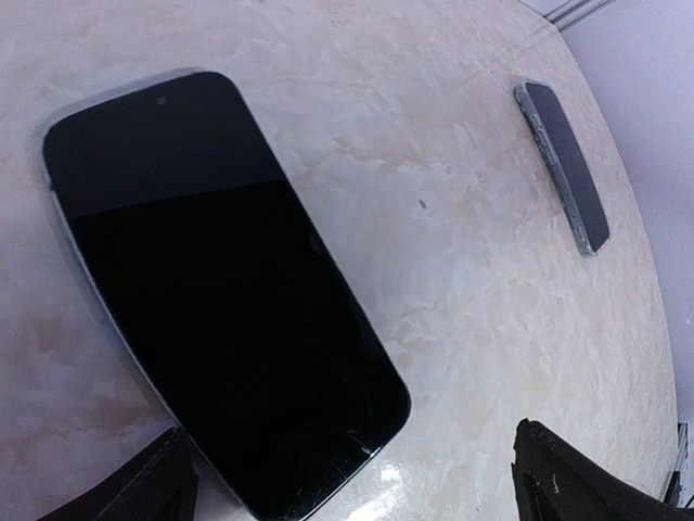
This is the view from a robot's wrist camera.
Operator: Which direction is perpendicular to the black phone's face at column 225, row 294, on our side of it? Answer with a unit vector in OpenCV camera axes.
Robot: (0.53, -0.21, -0.82)
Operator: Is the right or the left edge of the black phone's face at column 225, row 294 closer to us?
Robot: Left
